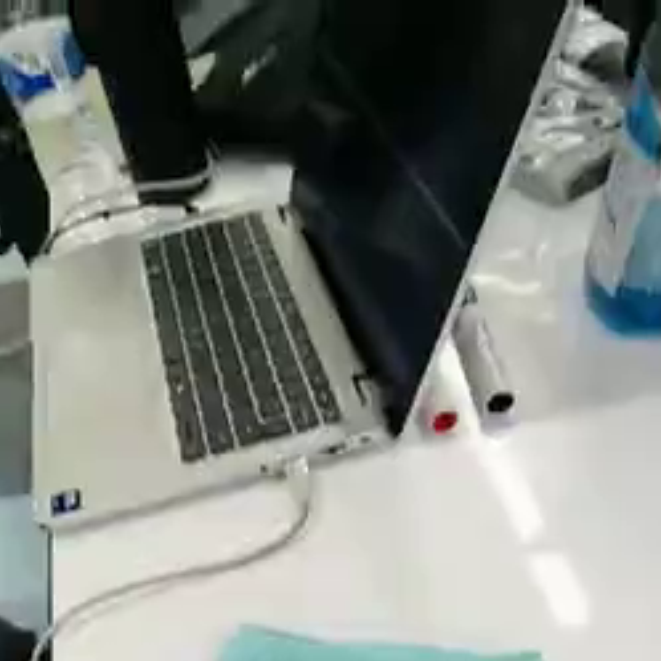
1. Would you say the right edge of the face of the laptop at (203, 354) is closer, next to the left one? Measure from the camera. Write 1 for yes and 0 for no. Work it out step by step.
Normal (right, down, forward): (-0.10, -0.83, -0.54)
Result: 1
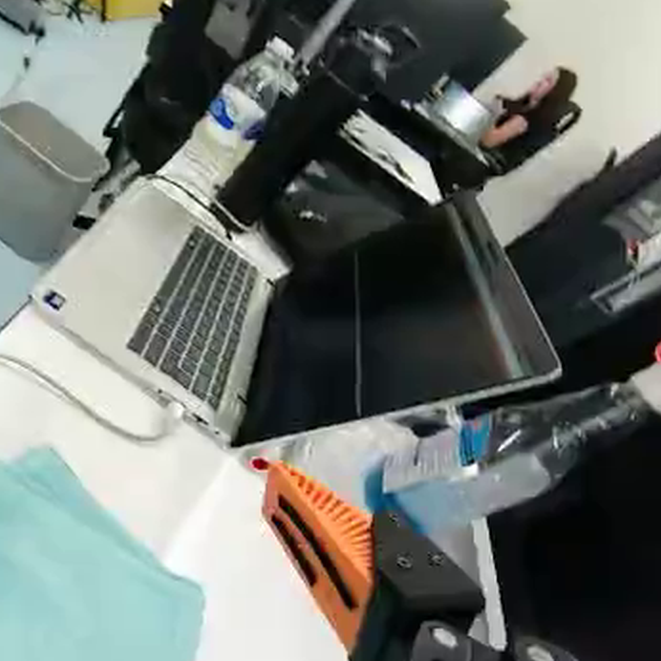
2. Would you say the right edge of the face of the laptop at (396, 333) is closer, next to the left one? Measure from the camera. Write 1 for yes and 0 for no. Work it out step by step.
Normal (right, down, forward): (-0.44, -0.75, -0.50)
Result: 1
